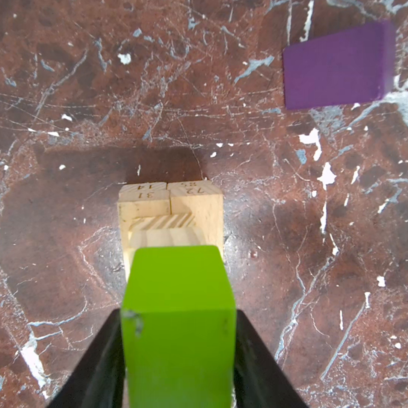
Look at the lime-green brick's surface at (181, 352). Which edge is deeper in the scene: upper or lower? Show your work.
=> Normal (right, down, forward): (0.10, 0.33, -0.94)
Result: the lower edge
